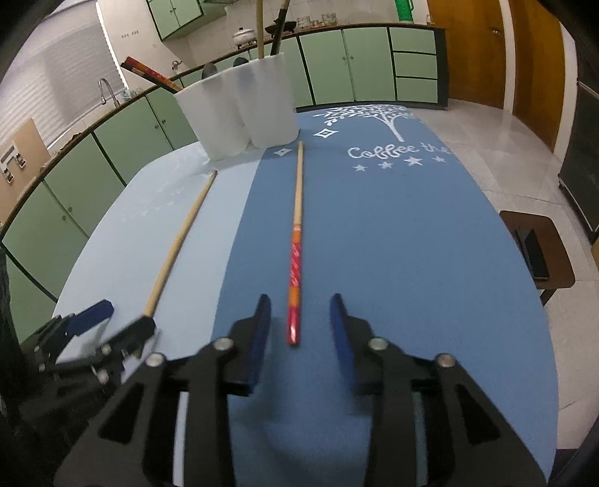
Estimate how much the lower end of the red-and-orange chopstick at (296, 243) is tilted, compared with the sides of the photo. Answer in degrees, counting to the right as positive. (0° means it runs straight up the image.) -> -2
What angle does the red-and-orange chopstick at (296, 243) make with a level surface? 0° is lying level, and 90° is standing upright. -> 0 deg
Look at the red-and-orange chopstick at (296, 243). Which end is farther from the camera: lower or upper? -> upper
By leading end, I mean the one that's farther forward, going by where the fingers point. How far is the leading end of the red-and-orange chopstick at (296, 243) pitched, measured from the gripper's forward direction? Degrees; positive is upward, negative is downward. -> 35
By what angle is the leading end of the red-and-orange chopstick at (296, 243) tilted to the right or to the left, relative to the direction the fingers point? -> 1 deg right
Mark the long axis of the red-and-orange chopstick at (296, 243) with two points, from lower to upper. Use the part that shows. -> (292, 346) and (301, 141)
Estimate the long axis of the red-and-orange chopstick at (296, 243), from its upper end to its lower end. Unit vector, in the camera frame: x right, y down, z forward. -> x=-0.02, y=0.76, z=-0.65
